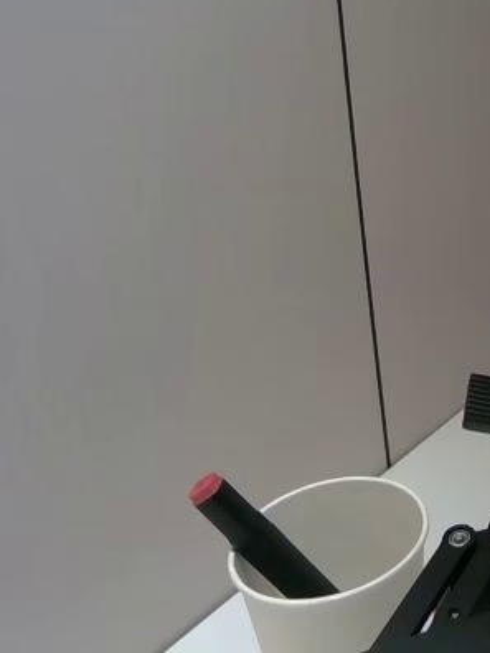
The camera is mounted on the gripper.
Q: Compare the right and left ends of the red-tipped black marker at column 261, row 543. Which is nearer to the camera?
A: Left
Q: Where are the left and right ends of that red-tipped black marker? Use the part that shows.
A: column 197, row 483 and column 326, row 604
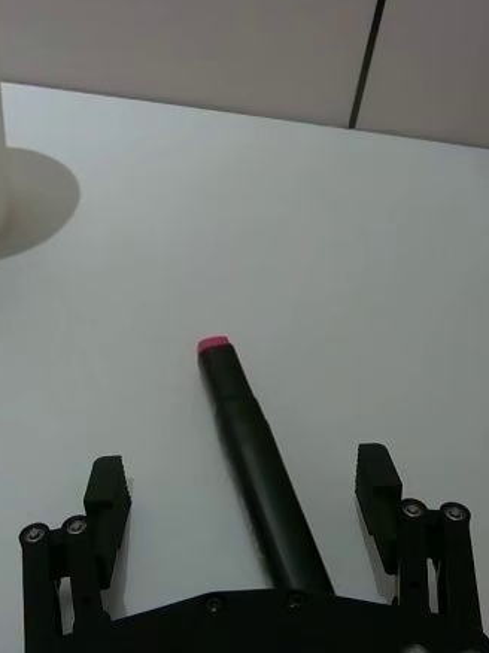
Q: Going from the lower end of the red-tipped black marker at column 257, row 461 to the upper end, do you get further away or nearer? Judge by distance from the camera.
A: Further away
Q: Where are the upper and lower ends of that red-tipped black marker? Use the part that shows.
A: column 211, row 336 and column 308, row 601
